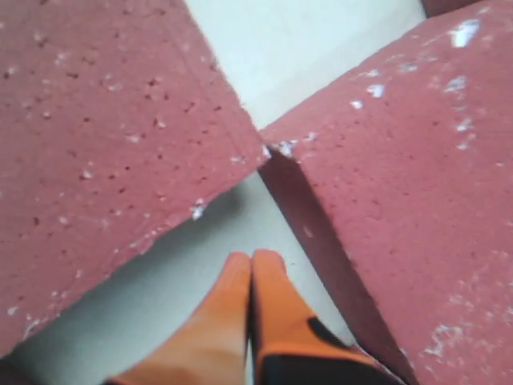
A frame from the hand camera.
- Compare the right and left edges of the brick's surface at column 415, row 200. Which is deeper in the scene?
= right
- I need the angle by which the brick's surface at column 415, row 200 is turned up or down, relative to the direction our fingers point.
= up by 13°
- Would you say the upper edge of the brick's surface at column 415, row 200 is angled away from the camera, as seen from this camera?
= no
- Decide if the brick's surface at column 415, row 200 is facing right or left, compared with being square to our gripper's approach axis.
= right
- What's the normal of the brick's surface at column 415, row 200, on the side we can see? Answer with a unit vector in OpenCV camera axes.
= [0.38, 0.16, -0.91]
